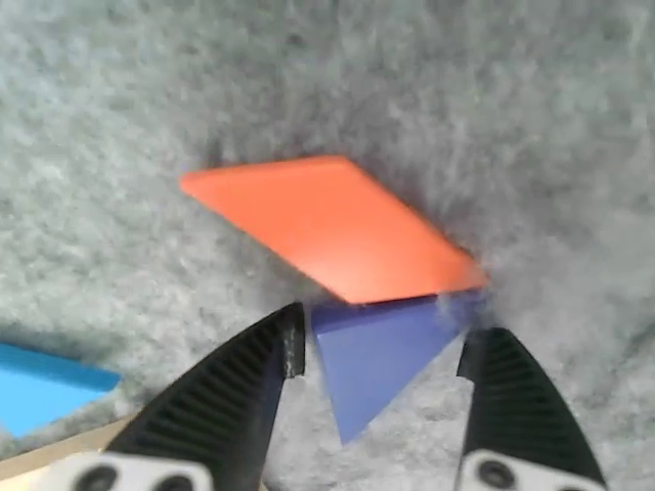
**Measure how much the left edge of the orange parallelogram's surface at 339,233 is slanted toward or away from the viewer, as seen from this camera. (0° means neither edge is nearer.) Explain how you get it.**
Normal (right, down, forward): x=0.00, y=0.55, z=-0.84
Result: toward the viewer by 1°

